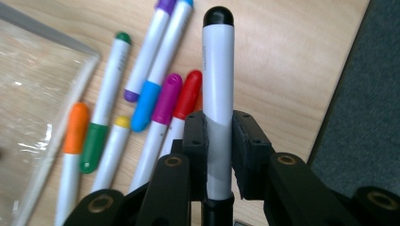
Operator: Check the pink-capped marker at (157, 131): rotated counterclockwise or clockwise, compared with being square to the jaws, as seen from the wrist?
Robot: Clockwise
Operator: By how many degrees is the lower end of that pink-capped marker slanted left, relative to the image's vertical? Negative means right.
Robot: 18
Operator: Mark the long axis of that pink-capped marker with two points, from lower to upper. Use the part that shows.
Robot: (137, 194) and (175, 73)
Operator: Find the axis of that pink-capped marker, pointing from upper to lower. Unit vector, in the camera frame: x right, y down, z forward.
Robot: x=-0.30, y=0.95, z=0.00
